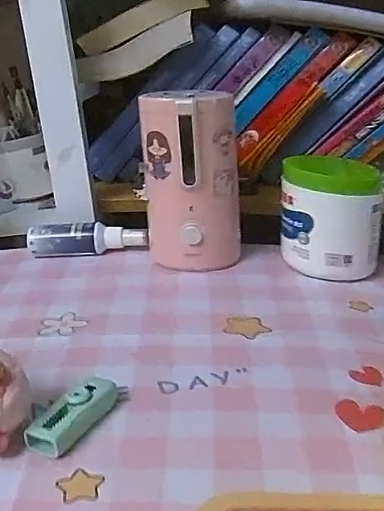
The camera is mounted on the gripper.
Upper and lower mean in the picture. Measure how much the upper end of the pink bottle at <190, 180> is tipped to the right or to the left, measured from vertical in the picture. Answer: left by 5°
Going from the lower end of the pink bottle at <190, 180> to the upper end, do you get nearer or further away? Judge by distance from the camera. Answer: nearer
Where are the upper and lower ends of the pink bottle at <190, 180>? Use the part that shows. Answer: <182, 90> and <197, 270>
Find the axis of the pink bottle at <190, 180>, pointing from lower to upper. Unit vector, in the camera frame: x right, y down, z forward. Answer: (-0.05, -0.93, -0.37)
